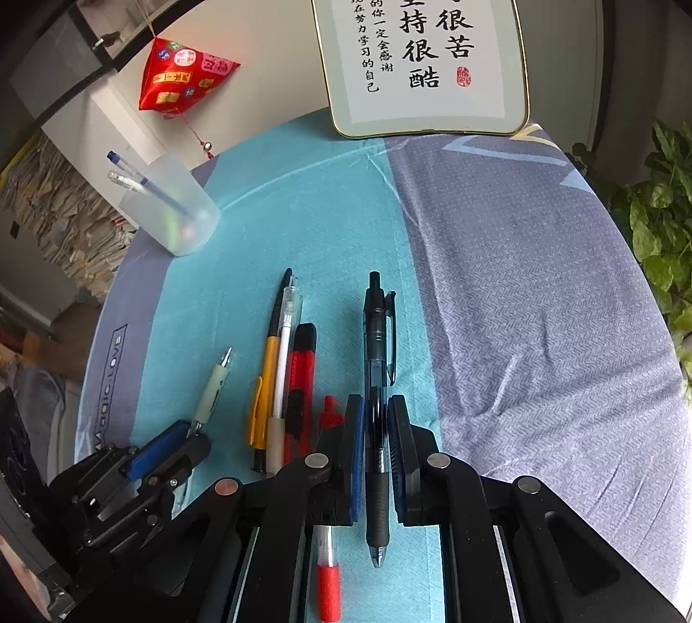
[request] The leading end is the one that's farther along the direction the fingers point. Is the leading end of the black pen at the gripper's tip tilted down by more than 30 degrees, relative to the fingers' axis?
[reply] no
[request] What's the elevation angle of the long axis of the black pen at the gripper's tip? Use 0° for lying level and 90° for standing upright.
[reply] 3 degrees
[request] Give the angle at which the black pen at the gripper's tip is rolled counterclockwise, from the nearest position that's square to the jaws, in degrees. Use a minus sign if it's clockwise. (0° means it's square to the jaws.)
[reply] -1
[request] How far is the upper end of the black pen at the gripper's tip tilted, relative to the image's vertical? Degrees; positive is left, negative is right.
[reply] -1
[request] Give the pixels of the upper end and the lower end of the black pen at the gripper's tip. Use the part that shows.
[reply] column 381, row 272 and column 374, row 567
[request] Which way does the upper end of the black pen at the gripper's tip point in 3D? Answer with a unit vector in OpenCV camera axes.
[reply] x=0.06, y=-0.91, z=0.41
